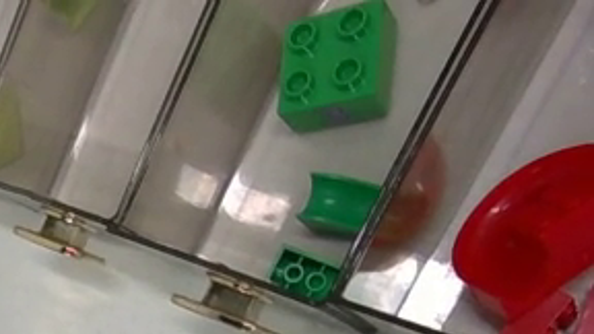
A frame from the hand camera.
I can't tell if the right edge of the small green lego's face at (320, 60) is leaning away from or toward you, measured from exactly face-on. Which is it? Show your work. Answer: Normal (right, down, forward): [-0.31, -0.33, -0.89]
Result: Toward
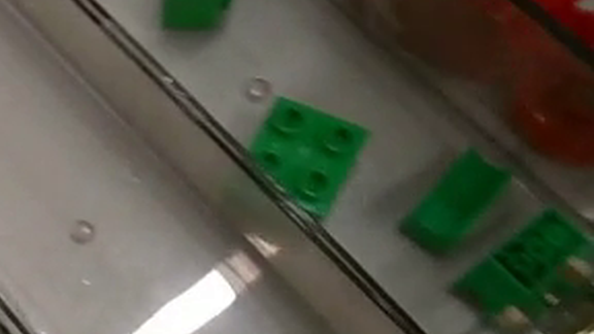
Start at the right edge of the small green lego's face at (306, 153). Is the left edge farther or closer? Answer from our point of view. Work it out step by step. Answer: Normal (right, down, forward): [0.13, -0.34, -0.93]
Result: Closer
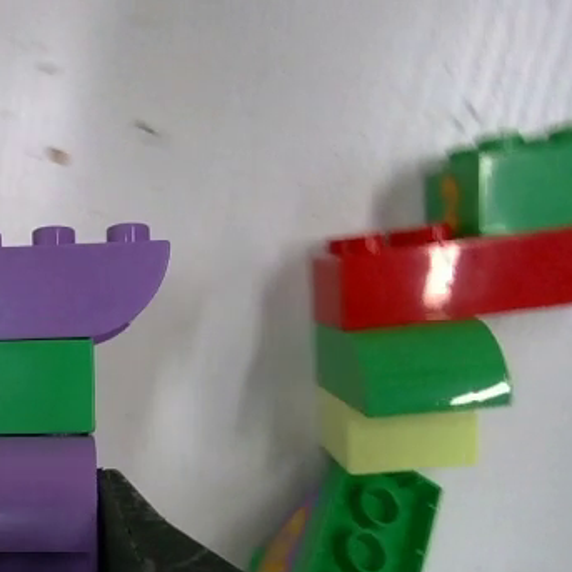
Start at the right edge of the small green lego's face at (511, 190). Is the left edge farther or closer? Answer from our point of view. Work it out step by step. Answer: Normal (right, down, forward): [0.20, 0.01, -0.98]
Result: Closer
